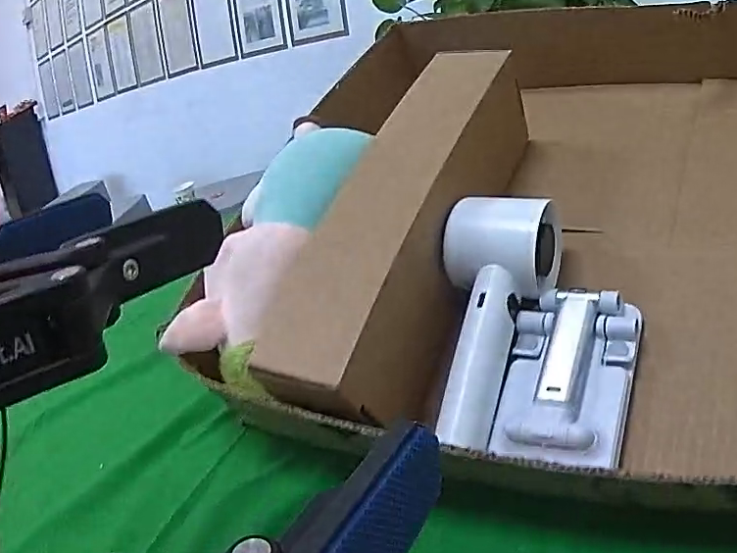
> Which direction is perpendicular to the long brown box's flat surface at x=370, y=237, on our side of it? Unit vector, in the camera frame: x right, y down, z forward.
(-0.37, -0.62, -0.69)
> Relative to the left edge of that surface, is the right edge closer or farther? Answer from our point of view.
Closer
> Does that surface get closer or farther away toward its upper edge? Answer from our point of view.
Farther away
